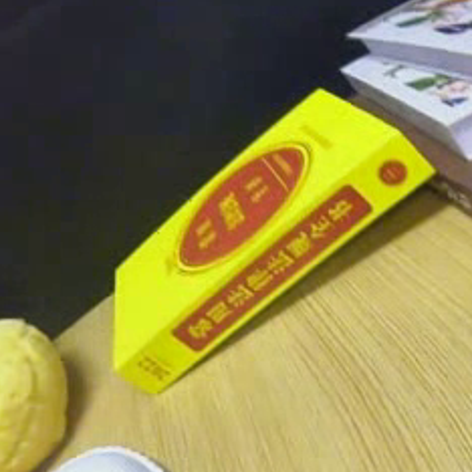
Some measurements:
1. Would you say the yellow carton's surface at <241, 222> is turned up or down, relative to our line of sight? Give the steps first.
Normal (right, down, forward): x=-0.70, y=-0.60, z=-0.39
Result: up
